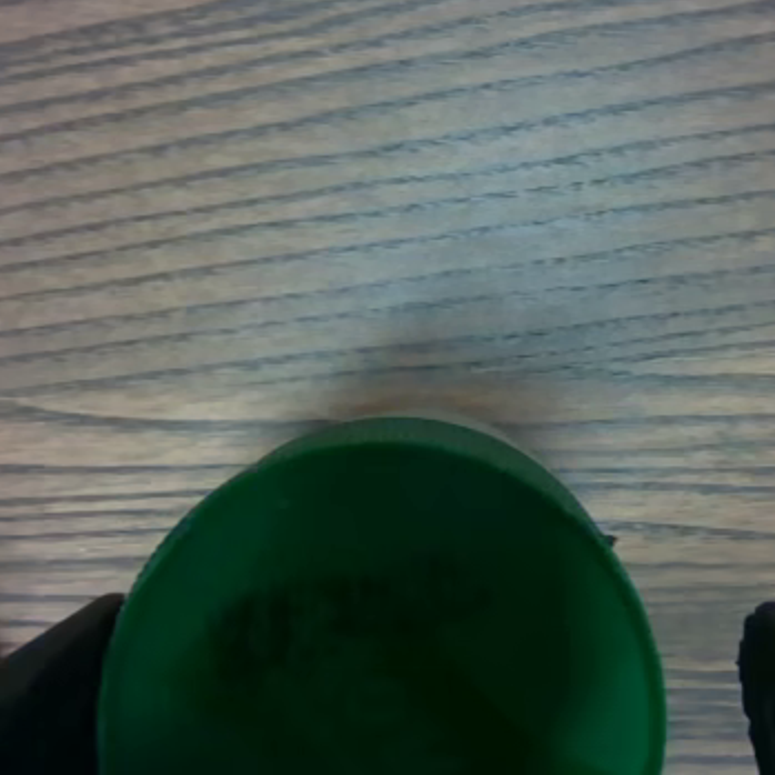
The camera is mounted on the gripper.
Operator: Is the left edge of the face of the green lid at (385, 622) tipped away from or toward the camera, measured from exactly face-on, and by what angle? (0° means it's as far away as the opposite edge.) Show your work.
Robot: Normal (right, down, forward): (-0.08, -0.03, -1.00)
Result: Away by 5 deg
